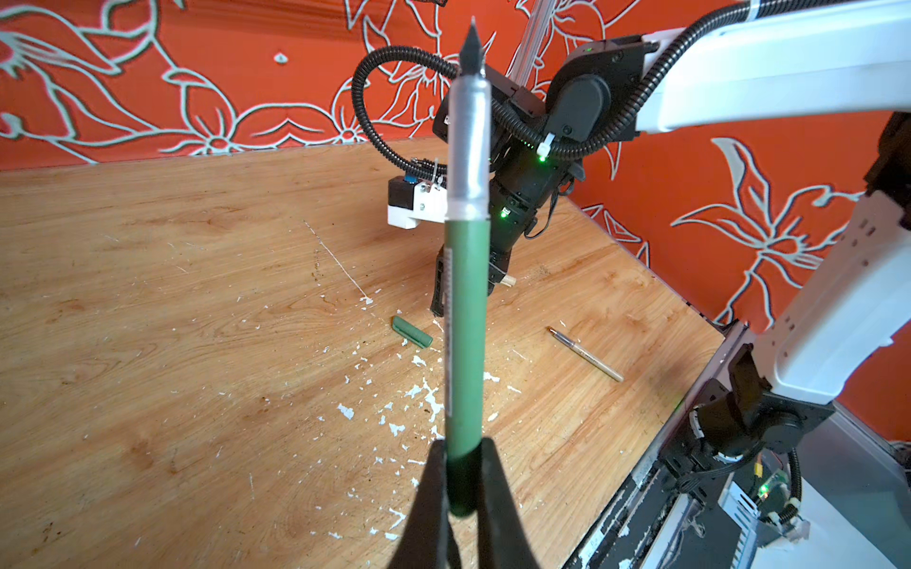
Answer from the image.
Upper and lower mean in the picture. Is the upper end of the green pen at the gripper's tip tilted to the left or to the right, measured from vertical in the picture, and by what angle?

right by 1 degree

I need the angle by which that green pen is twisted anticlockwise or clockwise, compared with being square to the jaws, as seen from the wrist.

clockwise by 1 degree

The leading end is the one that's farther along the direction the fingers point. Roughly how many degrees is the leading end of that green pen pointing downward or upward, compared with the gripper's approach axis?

up by 72 degrees

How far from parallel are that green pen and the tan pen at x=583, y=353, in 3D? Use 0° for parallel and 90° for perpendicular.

61 degrees

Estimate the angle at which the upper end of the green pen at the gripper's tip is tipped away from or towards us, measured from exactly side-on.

towards by 12 degrees

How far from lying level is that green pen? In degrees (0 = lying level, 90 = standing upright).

50 degrees

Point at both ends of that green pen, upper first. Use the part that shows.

x=471, y=21 and x=463, y=515

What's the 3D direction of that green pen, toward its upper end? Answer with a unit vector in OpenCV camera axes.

x=0.01, y=-0.98, z=-0.17

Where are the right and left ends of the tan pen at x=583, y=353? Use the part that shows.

x=623, y=381 and x=547, y=327

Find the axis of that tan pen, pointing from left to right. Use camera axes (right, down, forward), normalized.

x=0.81, y=0.55, z=-0.23

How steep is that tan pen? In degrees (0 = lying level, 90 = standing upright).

1 degree

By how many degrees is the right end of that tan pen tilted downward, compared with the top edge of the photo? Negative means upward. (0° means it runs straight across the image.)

35

